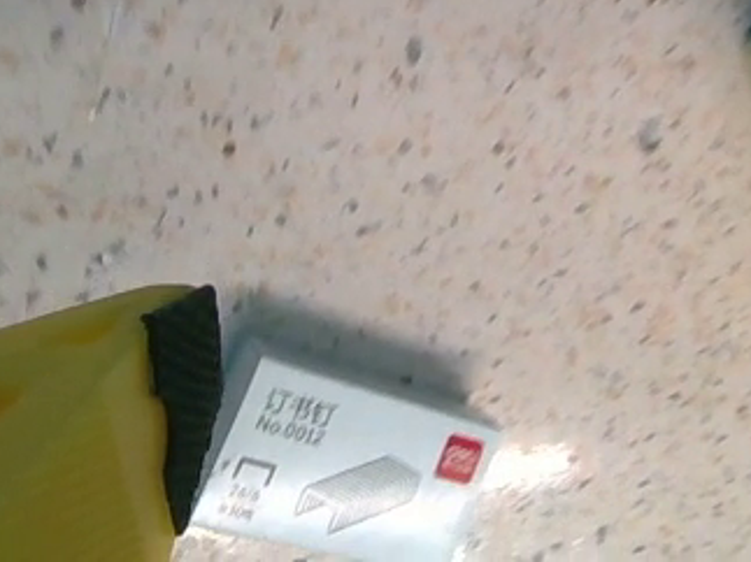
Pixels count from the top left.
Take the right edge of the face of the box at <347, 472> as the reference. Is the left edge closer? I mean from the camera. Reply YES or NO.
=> YES
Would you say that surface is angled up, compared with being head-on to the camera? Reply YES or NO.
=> NO
